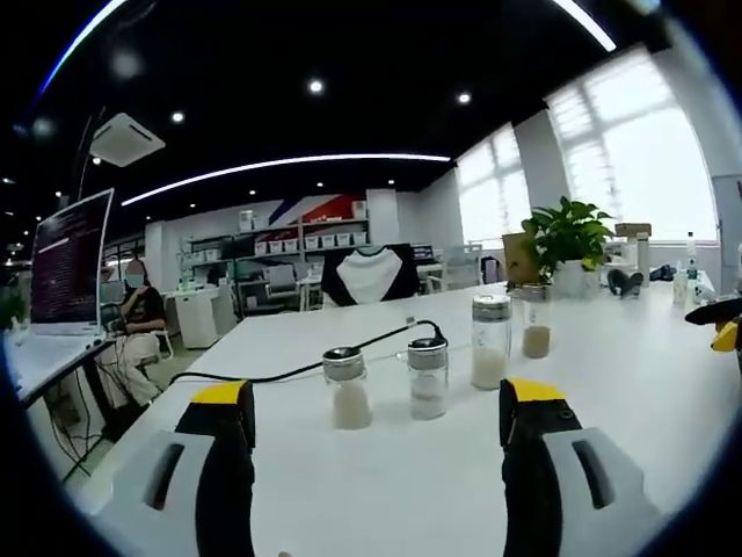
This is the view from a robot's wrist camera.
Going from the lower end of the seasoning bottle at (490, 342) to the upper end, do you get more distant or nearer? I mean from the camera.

nearer

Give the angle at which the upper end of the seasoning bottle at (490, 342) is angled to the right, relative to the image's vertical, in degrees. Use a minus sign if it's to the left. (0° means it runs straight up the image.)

4

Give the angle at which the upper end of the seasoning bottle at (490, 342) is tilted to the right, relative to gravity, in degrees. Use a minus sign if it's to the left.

2

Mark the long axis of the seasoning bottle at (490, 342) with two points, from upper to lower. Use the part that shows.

(492, 295) and (485, 389)

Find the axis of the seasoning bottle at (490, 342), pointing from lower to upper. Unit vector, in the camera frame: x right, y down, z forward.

(-0.06, -0.99, -0.08)

